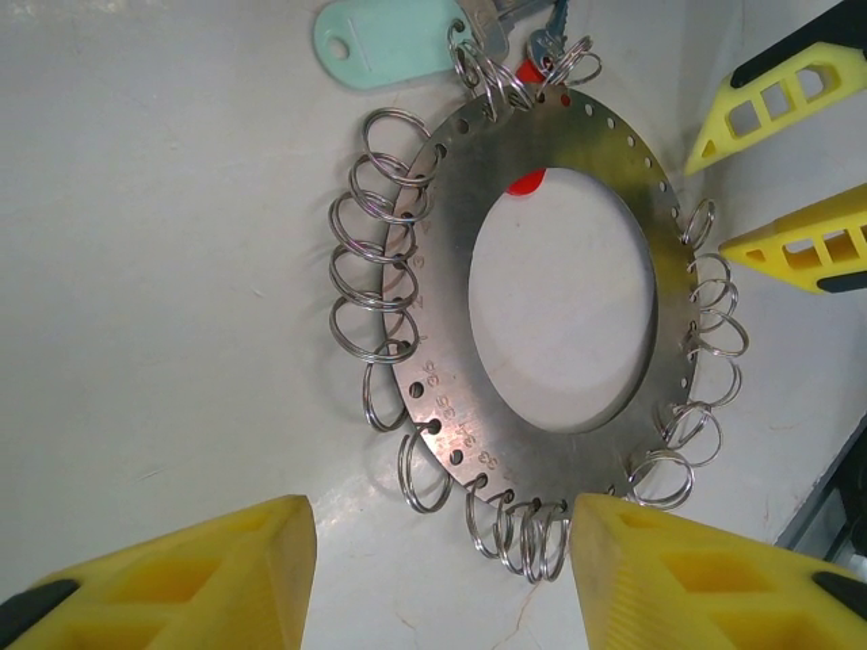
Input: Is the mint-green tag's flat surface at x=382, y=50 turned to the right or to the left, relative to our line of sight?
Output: Right.
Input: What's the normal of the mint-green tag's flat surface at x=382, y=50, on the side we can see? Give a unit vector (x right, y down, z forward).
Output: x=0.53, y=-0.04, z=-0.84
